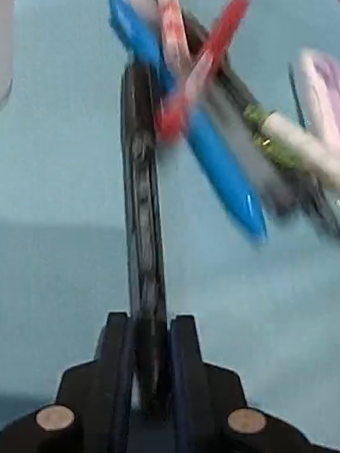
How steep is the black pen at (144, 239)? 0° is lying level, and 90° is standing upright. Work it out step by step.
Ends: upper (134, 61); lower (156, 415)
Axis, lower to upper (right, down, forward): [-0.08, -0.87, 0.49]
Up: [0.22, -0.52, -0.82]
Result: 2°.
